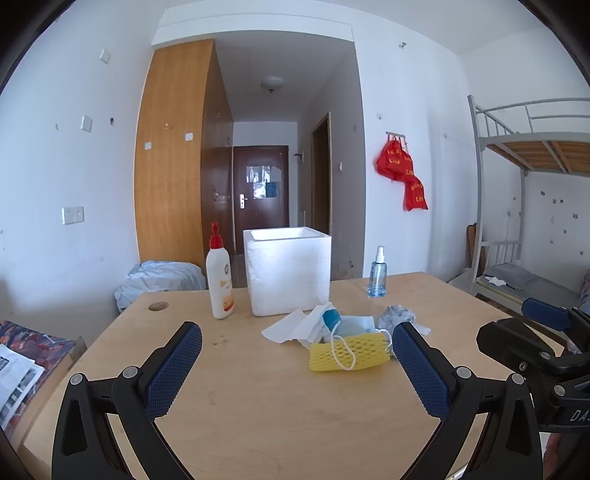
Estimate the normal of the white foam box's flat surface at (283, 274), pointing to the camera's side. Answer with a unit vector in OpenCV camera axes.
(0.25, 0.17, -0.95)

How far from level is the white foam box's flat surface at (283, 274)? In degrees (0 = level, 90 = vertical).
88°.

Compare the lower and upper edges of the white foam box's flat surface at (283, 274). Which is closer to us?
The upper edge.

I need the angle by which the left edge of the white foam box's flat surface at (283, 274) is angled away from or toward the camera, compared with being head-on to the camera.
Toward the camera by 12°.

